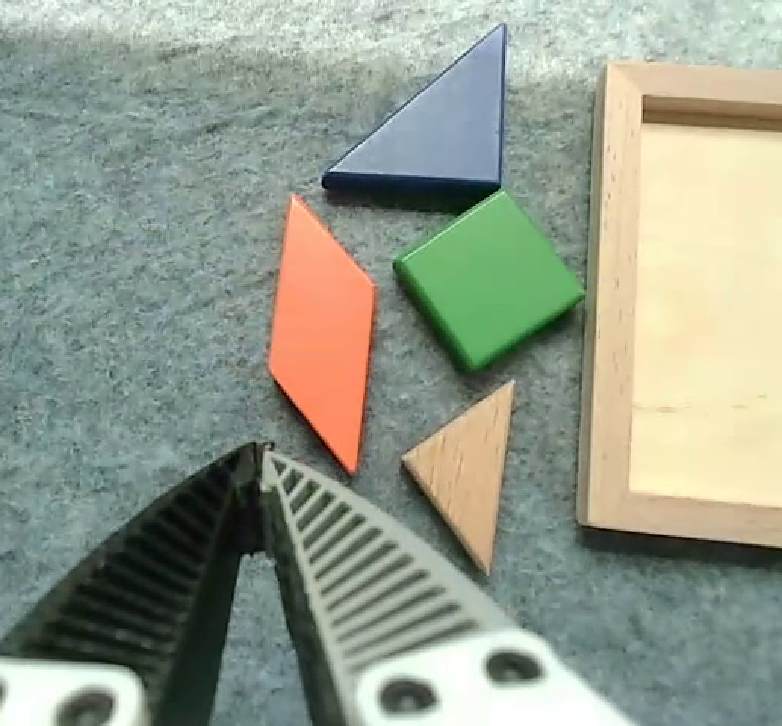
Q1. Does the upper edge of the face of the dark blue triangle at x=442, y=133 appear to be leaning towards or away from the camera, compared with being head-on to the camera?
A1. Away

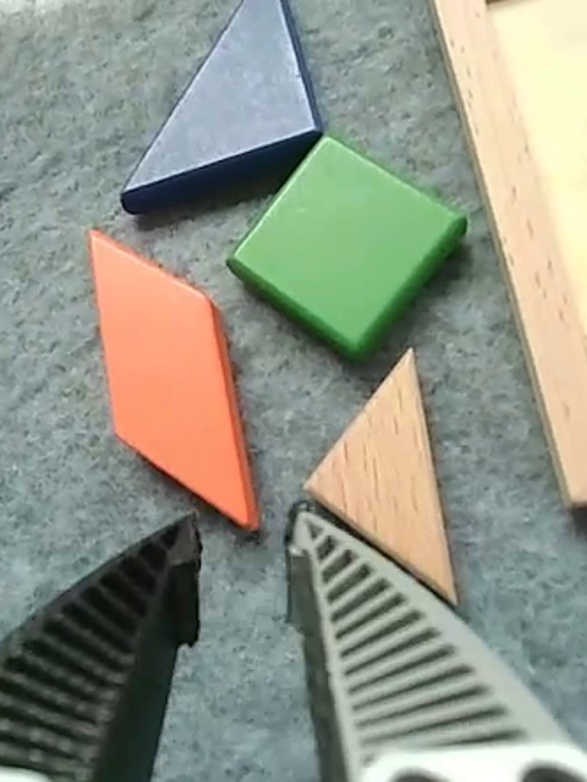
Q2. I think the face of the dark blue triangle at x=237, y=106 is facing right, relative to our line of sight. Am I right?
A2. No

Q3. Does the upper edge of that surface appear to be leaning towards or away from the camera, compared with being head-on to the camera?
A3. Away

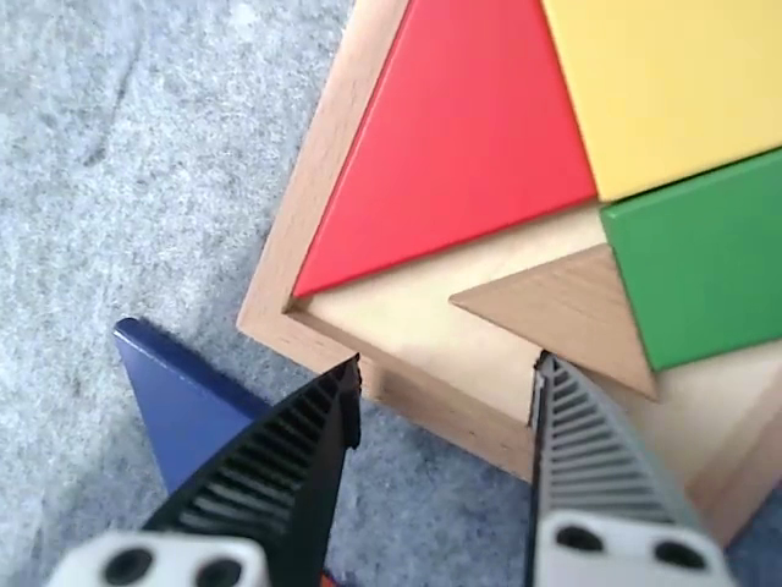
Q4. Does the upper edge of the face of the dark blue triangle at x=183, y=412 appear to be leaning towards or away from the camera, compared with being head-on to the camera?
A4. Towards

